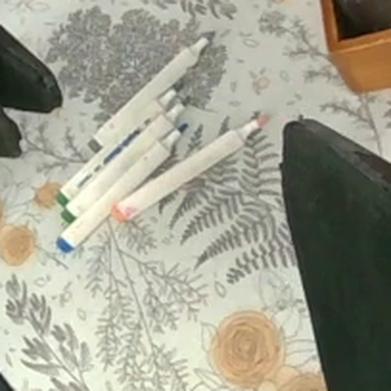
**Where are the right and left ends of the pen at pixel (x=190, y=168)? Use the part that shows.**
(x=266, y=119) and (x=114, y=216)

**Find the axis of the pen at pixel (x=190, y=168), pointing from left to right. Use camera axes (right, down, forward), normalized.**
[0.83, -0.53, -0.17]

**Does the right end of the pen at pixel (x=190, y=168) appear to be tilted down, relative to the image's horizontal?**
no

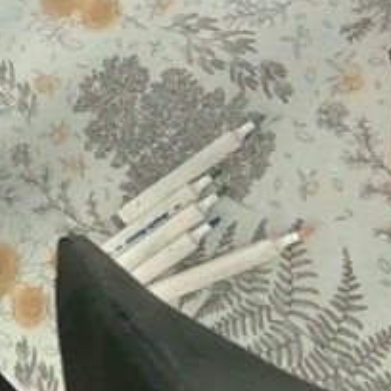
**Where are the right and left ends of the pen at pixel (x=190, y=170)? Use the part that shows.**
(x=263, y=120) and (x=120, y=218)

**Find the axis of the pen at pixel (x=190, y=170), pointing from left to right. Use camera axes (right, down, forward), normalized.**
[0.81, -0.57, -0.12]

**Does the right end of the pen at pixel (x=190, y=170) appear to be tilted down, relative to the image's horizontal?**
no

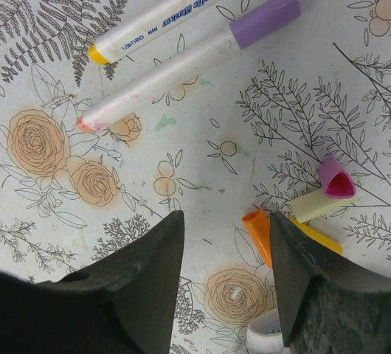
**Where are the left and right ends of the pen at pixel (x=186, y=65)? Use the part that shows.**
(x=79, y=128) and (x=299, y=1)

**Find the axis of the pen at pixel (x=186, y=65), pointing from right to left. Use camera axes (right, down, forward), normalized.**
[-0.85, 0.41, 0.32]

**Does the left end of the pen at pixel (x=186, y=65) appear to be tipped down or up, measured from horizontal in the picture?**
down

